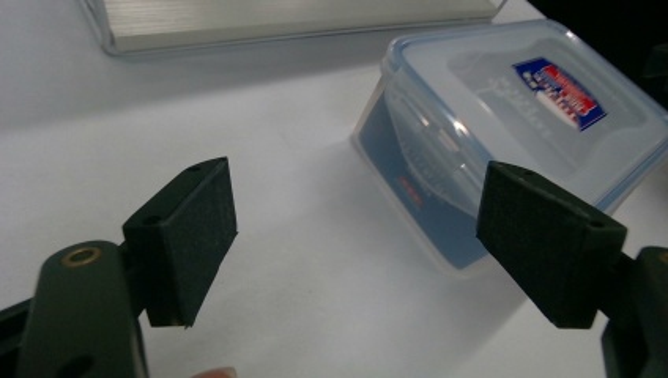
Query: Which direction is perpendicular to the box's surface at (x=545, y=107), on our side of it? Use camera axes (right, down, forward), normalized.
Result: x=0.31, y=-0.51, z=-0.80
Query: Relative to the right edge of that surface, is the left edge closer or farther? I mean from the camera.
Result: closer
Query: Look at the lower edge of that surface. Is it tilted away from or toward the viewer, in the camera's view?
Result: toward
